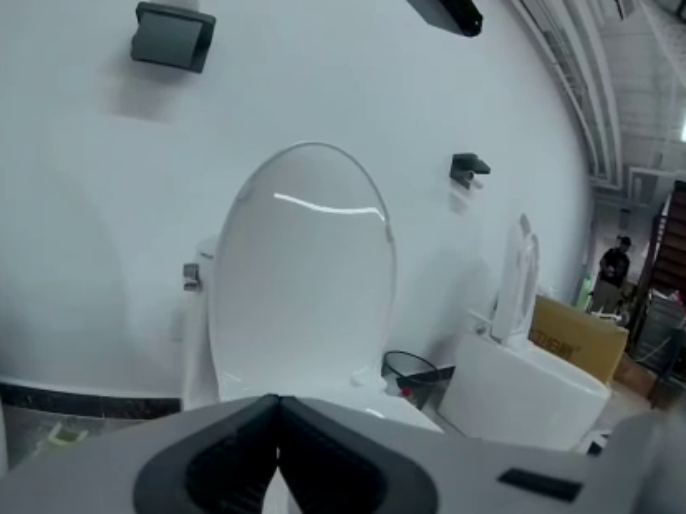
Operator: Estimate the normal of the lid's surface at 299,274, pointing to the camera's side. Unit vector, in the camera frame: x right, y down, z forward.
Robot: x=0.60, y=0.02, z=-0.80
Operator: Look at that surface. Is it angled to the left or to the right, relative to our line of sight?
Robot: to the right
